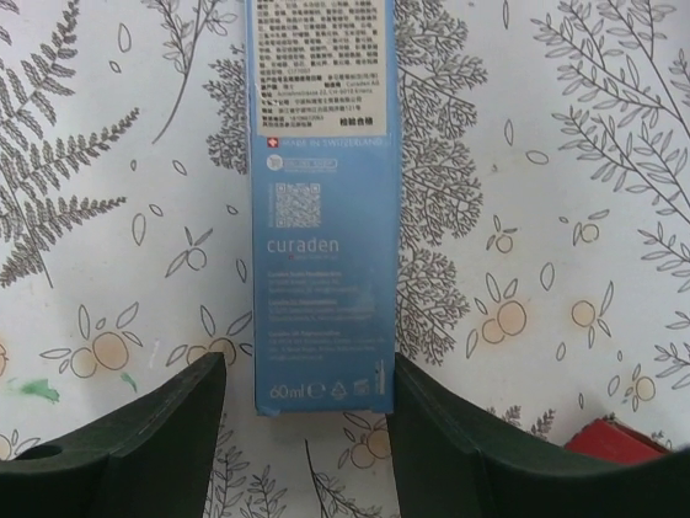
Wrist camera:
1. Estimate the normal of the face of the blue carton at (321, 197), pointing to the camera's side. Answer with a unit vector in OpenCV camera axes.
[0.03, -0.07, -1.00]
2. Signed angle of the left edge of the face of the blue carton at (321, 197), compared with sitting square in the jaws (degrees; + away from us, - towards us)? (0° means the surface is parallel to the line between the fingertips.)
2
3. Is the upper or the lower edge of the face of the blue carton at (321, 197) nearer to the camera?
The lower edge.
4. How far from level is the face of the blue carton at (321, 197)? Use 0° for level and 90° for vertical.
5°.
